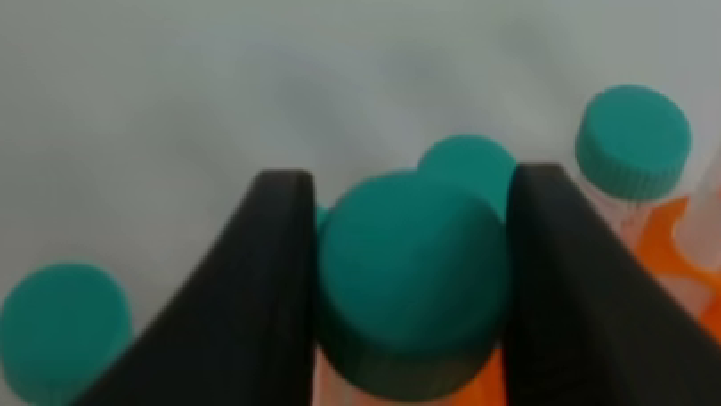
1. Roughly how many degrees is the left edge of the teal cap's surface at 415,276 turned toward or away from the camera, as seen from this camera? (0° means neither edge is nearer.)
9° toward
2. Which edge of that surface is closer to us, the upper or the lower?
lower
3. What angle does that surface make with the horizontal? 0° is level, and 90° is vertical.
2°
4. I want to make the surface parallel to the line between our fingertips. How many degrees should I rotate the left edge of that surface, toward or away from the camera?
turn it 7° away from the camera
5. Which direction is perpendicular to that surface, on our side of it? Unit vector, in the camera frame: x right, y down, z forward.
x=0.09, y=-0.53, z=-0.84
